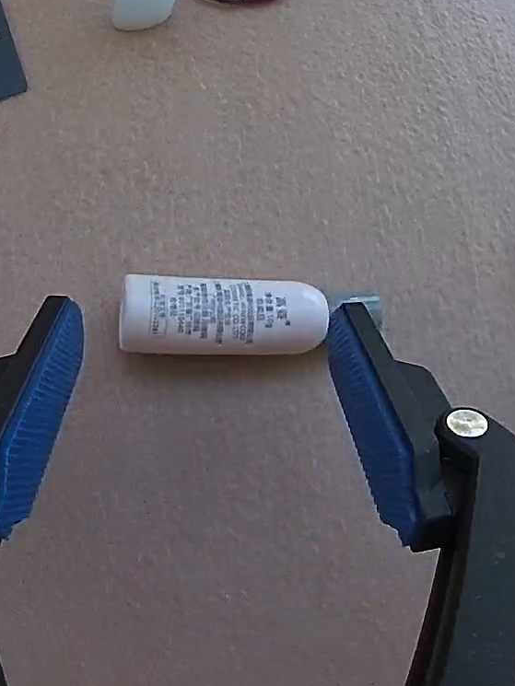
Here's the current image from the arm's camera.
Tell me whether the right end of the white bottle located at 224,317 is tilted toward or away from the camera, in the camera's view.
Away.

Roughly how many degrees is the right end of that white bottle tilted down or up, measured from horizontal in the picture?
1 degree down.

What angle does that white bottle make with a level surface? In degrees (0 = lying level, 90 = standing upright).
3 degrees.

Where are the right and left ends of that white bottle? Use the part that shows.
329,318 and 119,313

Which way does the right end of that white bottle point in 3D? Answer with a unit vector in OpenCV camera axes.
x=0.97, y=0.01, z=0.23

